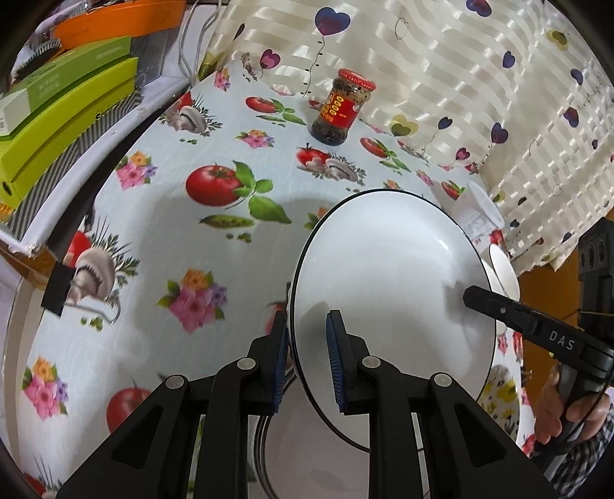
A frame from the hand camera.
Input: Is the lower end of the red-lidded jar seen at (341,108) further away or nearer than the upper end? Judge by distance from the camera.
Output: further away
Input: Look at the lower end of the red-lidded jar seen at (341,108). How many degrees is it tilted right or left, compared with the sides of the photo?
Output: 29 deg left
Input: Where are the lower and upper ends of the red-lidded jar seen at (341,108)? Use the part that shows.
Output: (322,142) and (360,74)
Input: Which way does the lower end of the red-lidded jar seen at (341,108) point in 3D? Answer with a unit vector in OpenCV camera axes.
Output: [-0.37, 0.52, 0.77]
